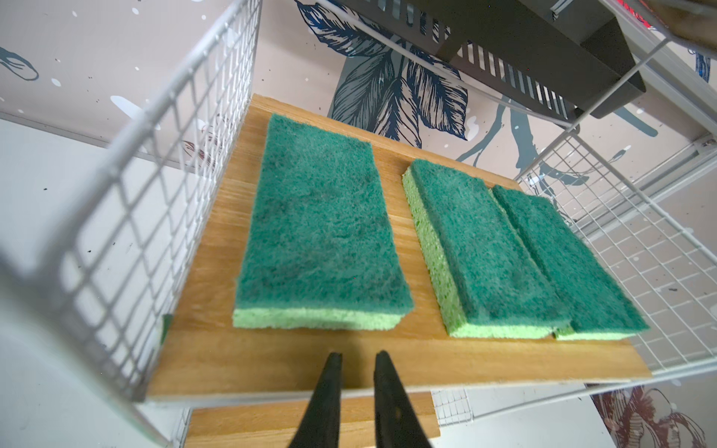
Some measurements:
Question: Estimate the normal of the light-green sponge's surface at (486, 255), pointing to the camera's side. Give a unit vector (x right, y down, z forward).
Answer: (0.35, -0.63, -0.70)

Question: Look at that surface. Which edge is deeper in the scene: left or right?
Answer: The right edge.

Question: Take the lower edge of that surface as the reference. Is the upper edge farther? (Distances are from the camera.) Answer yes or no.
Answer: Yes.

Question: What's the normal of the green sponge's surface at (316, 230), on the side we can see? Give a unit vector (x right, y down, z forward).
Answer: (0.34, -0.61, -0.71)

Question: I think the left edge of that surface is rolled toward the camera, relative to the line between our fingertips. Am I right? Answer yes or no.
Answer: Yes.

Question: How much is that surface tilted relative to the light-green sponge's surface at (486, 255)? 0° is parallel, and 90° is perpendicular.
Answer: 1 deg.

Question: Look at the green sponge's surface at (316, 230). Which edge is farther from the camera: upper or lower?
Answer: The upper edge.

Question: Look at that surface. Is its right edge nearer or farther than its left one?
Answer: Farther.

